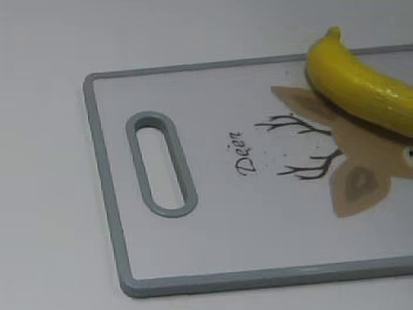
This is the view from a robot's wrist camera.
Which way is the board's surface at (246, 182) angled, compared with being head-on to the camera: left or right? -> Right.
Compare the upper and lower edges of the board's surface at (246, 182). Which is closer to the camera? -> The lower edge.
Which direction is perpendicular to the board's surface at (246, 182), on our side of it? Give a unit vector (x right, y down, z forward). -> x=0.16, y=-0.69, z=-0.71
